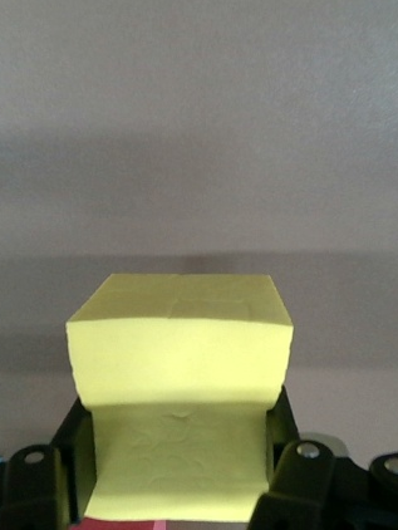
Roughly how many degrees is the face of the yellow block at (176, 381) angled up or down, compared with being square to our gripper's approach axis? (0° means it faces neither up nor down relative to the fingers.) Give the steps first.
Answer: Normal (right, down, forward): x=-0.04, y=0.23, z=-0.97
Fingers: x=0.02, y=-0.19, z=0.98
Result: Down by 2°
